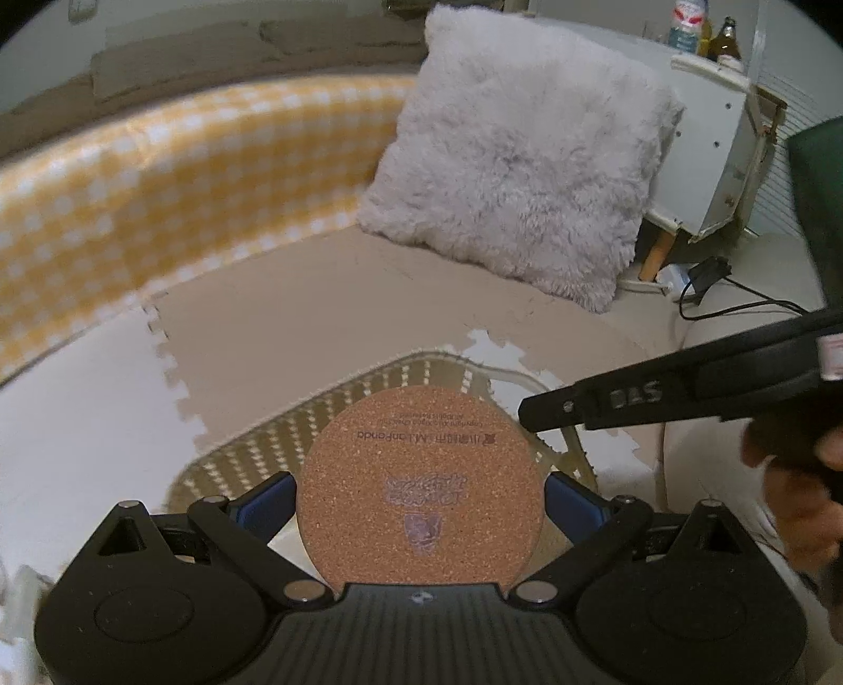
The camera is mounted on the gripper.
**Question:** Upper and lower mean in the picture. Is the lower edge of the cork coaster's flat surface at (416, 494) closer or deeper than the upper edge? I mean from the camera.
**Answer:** closer

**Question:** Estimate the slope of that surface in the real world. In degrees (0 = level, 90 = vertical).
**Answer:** 11°

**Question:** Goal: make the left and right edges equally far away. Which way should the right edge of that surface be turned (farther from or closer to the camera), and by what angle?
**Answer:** turn it 1° farther from the camera

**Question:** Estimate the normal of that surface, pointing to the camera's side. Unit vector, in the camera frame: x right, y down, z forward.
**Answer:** [0.00, -0.64, -0.77]

